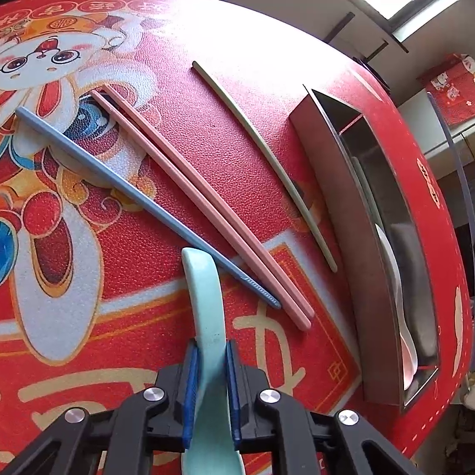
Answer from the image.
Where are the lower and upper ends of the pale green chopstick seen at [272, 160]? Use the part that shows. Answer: [336, 271] and [193, 61]
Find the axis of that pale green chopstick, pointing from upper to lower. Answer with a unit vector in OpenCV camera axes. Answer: [0.49, 0.87, -0.10]
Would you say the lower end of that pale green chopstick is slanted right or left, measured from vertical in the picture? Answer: right
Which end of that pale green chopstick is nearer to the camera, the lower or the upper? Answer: lower
